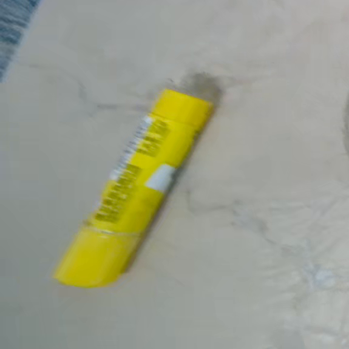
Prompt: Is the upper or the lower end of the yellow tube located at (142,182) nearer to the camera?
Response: Upper

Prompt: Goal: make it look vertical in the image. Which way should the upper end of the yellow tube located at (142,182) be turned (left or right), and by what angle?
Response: Turn it 30 degrees left

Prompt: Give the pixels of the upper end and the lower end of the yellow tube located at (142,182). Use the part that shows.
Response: (193,95) and (81,287)

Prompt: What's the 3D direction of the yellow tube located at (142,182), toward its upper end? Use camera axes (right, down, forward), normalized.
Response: x=0.36, y=-0.92, z=-0.17

